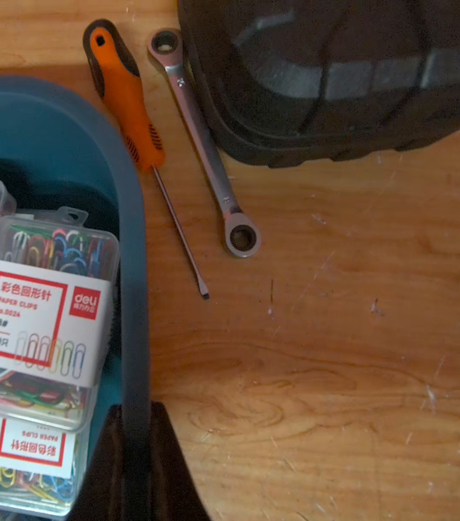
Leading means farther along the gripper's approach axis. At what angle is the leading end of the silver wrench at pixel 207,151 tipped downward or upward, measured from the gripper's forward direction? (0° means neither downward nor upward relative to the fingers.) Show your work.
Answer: Ends: upper 159,30; lower 248,256
Axis, lower to upper (right, down, forward): [-0.36, -0.93, 0.07]
Fingers: [-0.26, -0.46, 0.85]
Result: Up by 52 deg.
